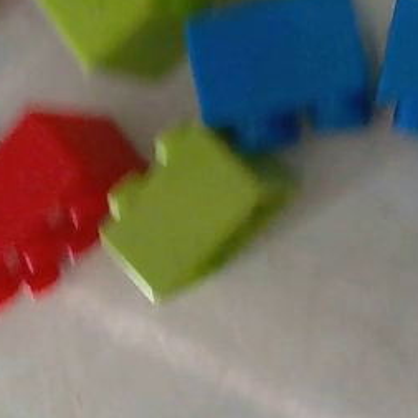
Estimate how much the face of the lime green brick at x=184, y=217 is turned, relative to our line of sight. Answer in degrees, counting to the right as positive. -23
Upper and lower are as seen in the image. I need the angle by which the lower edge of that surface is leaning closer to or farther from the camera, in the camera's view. 5 degrees farther from the camera
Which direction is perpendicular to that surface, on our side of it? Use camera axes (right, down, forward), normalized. x=-0.35, y=0.07, z=-0.93
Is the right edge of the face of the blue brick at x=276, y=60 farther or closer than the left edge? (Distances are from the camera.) Closer
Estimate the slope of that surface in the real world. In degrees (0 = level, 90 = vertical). 1 degree
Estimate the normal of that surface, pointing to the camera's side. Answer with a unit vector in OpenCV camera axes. x=-0.37, y=0.06, z=-0.93
